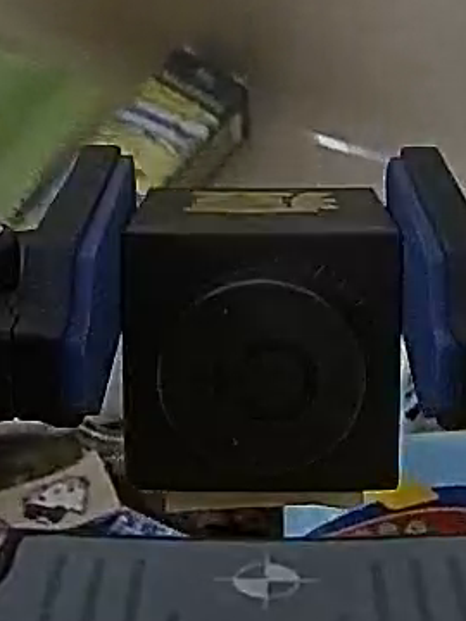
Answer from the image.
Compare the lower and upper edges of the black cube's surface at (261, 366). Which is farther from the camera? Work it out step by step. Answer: Normal (right, down, forward): x=-0.02, y=0.28, z=-0.96
Result: Lower.
